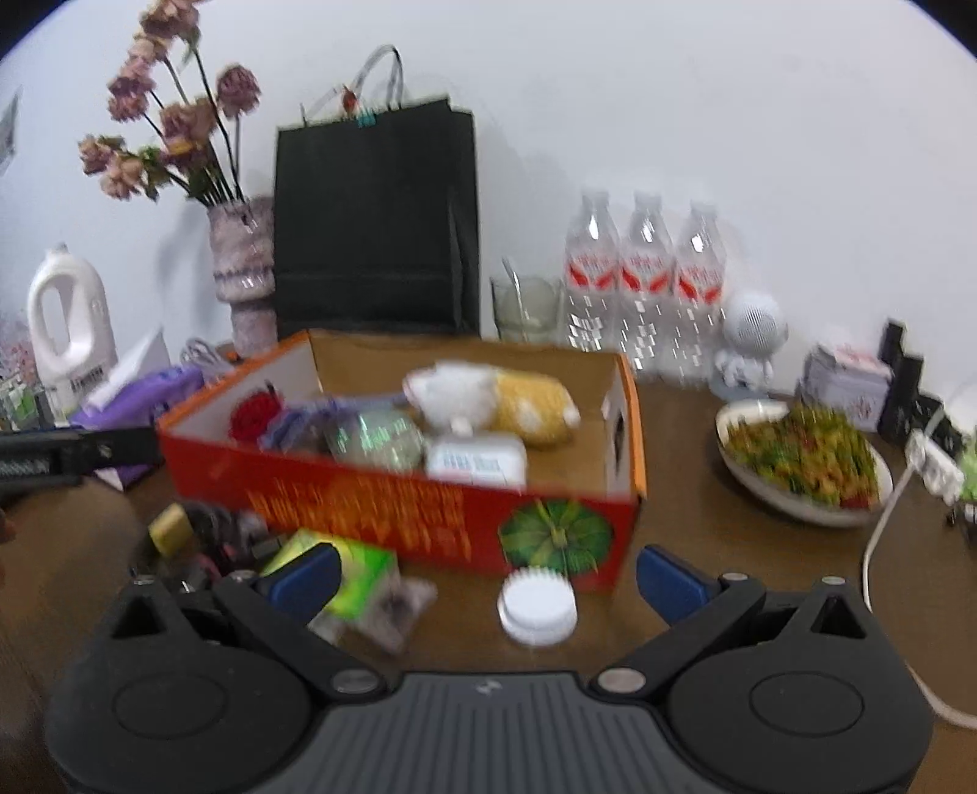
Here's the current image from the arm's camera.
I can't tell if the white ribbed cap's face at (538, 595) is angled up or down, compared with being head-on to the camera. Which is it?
up

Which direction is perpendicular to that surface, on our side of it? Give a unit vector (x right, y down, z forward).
(-0.03, -0.89, -0.46)

